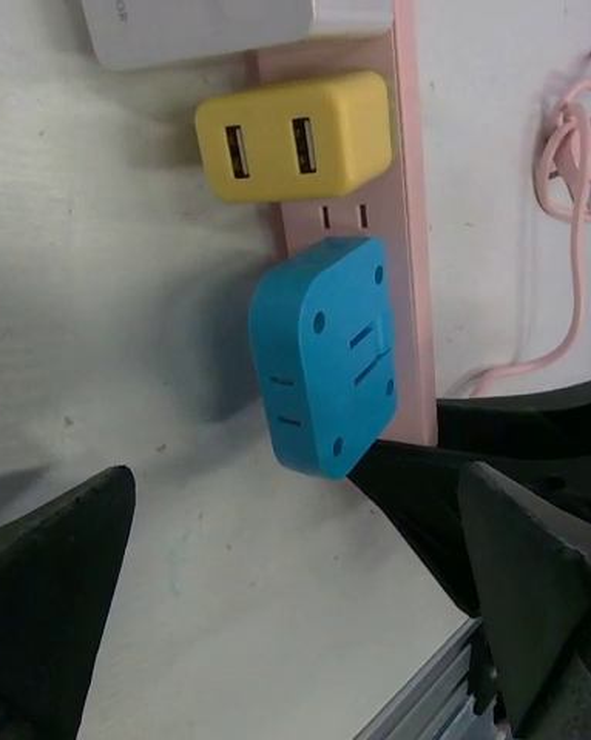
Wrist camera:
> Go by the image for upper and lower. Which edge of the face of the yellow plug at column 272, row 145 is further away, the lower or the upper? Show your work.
Normal (right, down, forward): (-0.40, 0.48, -0.78)
Result: the lower edge
